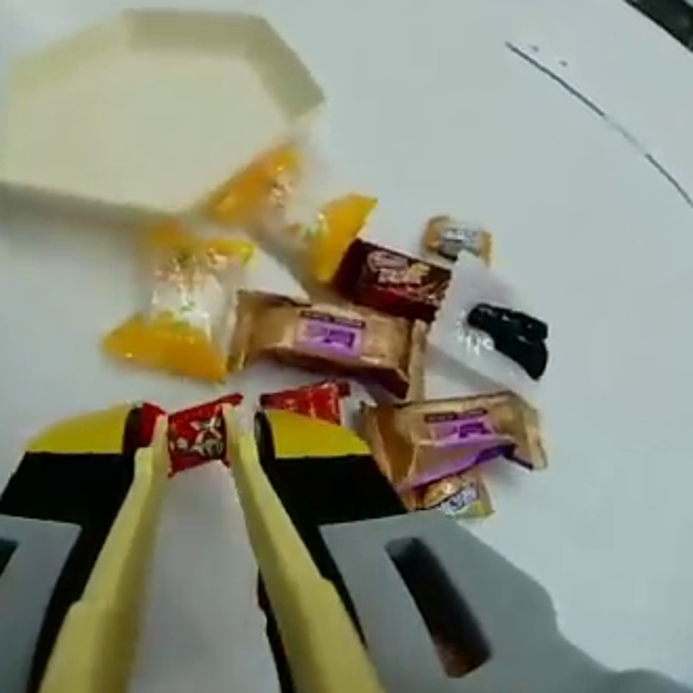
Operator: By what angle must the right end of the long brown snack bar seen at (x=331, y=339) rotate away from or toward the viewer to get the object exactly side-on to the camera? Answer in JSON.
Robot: {"turn": "toward", "degrees": 3}
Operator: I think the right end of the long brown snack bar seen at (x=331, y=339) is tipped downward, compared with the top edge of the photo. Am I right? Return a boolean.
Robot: True
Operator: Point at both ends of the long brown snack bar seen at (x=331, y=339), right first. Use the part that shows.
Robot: (x=429, y=358) and (x=234, y=318)
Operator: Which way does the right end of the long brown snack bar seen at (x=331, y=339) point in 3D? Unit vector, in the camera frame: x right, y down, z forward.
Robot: [0.97, 0.21, 0.08]
